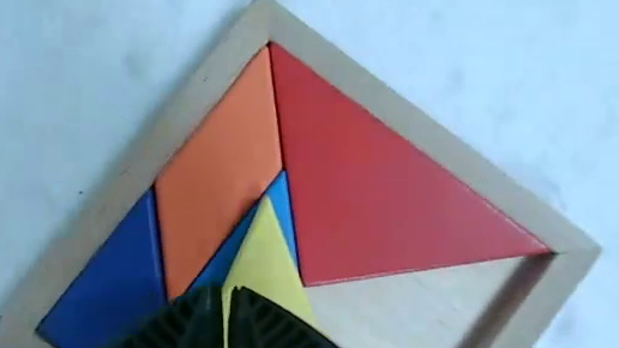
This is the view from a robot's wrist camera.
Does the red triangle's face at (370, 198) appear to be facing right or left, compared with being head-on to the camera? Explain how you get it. Normal (right, down, forward): [0.17, -0.10, -0.98]
Result: right
